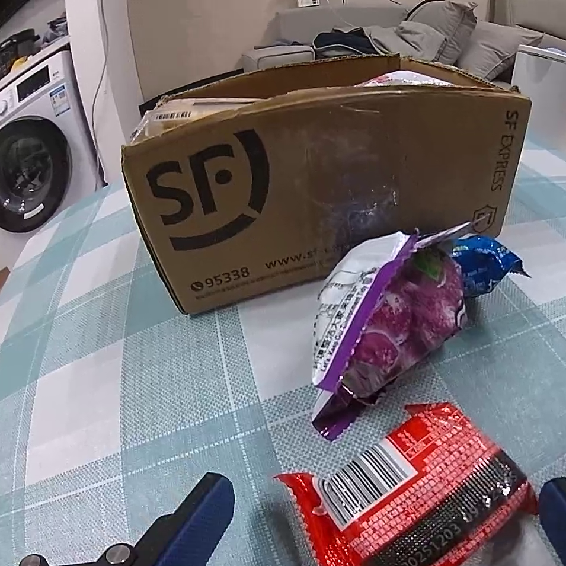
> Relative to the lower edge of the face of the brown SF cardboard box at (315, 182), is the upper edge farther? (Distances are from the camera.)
no
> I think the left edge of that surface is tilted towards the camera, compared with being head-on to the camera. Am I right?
yes
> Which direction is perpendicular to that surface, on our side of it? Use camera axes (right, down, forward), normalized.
[0.18, 0.62, -0.77]
